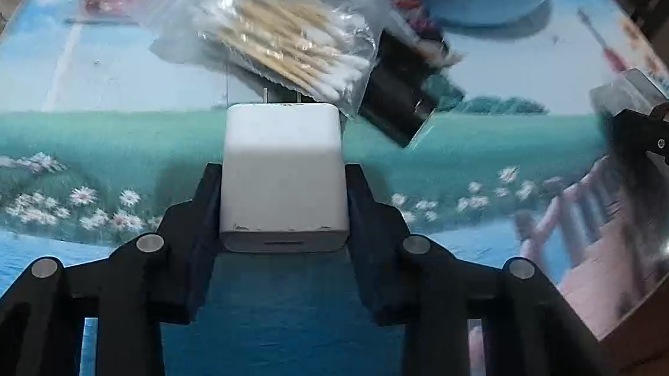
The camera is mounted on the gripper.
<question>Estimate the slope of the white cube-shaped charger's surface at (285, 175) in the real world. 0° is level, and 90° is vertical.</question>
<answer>7°</answer>
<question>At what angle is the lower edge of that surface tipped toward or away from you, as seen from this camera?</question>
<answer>23° toward</answer>
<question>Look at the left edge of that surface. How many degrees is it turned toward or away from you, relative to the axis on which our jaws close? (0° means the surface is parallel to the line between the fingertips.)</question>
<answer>4° away</answer>
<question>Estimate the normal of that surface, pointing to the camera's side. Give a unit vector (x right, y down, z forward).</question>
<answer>[0.08, -0.36, -0.93]</answer>
